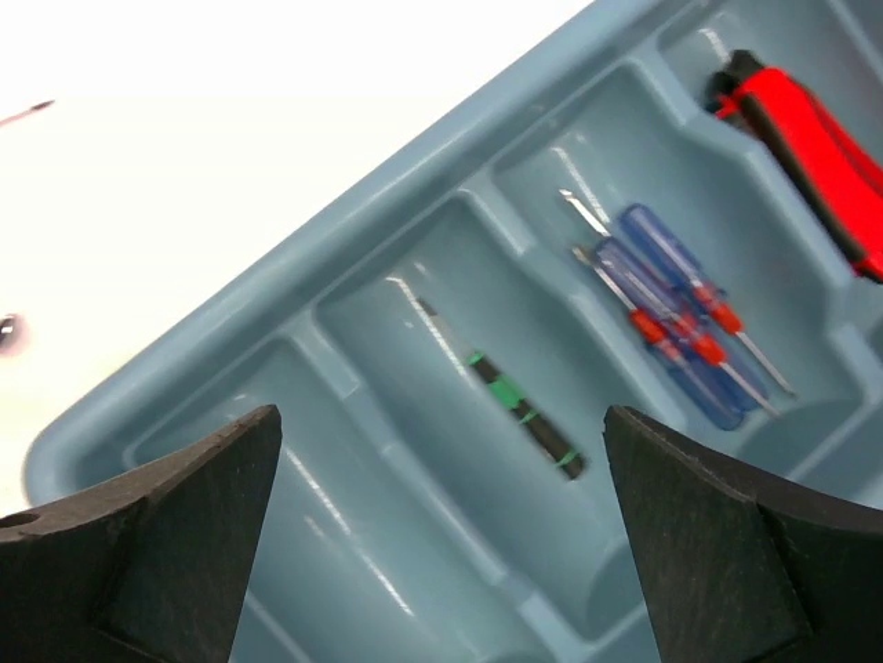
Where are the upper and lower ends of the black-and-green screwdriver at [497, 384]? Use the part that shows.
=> [415, 301] and [583, 471]
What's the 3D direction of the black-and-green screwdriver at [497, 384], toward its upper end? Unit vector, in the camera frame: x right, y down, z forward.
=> [-0.70, -0.71, 0.03]
